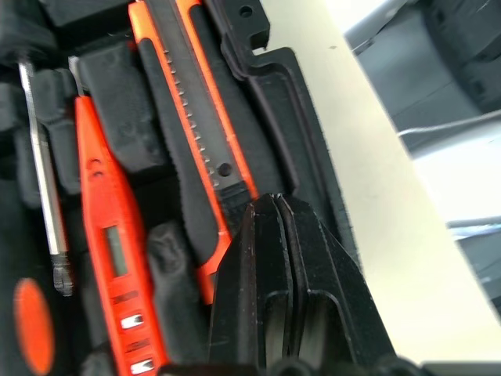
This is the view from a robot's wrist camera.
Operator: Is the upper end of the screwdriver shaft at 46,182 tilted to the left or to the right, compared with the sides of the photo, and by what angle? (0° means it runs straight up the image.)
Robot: 11° to the left
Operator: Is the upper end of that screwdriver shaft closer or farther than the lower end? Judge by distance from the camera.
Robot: Farther
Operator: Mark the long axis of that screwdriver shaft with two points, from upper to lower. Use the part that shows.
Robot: 23,59 and 68,296
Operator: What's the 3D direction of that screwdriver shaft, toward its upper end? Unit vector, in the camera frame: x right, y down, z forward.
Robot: [-0.26, -0.96, 0.11]
